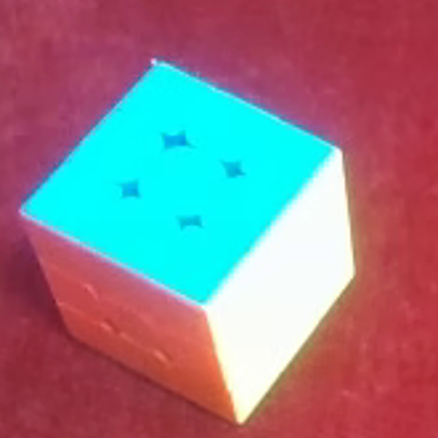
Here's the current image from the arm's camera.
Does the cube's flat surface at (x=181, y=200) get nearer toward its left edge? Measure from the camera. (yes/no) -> no
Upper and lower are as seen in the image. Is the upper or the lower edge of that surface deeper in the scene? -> upper
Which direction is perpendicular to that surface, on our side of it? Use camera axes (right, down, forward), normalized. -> x=-0.14, y=-0.61, z=-0.78
